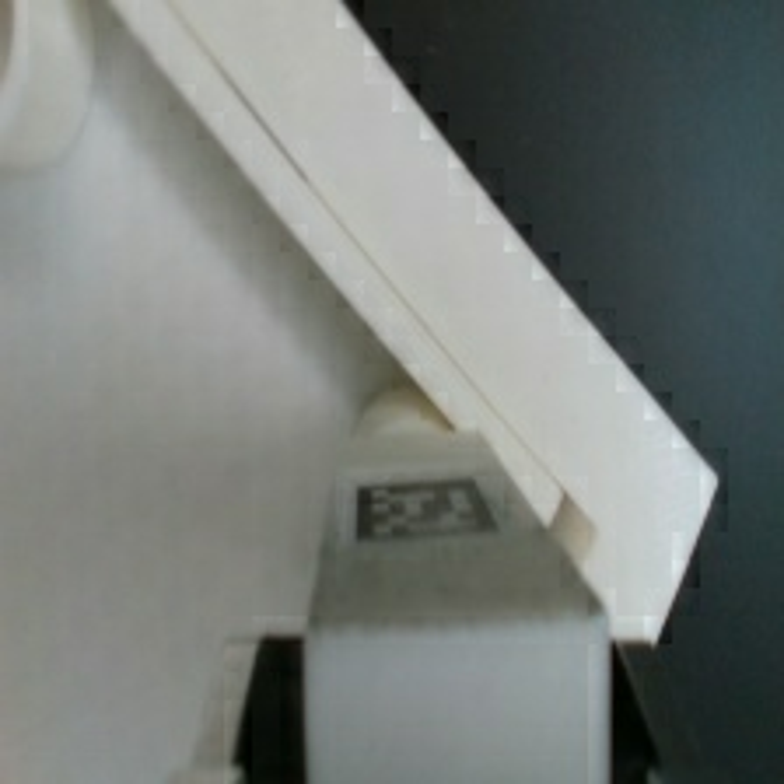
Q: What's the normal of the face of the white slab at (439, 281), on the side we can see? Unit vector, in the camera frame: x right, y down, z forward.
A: x=-0.04, y=0.19, z=-0.98
